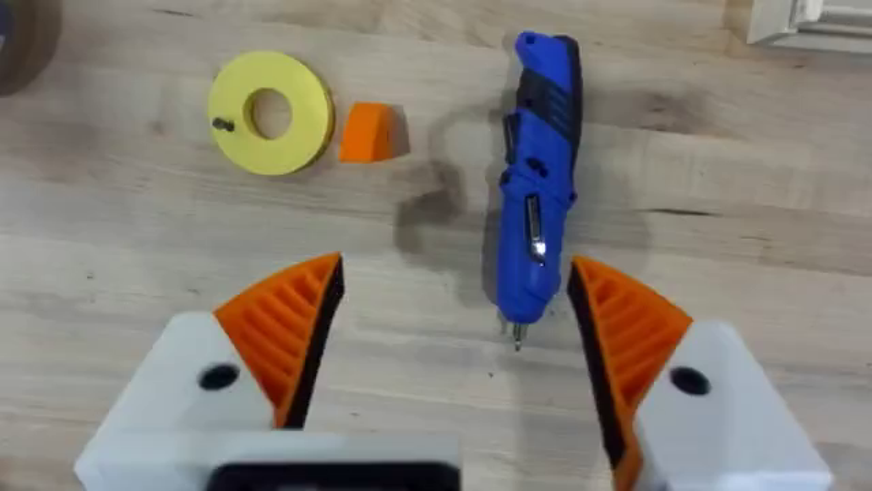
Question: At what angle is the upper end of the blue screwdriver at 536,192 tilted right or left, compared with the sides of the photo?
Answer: 8° right.

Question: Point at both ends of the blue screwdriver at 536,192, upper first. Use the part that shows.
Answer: 557,33 and 516,341

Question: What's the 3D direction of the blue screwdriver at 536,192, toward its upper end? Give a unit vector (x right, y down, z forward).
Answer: [0.11, -0.98, -0.15]

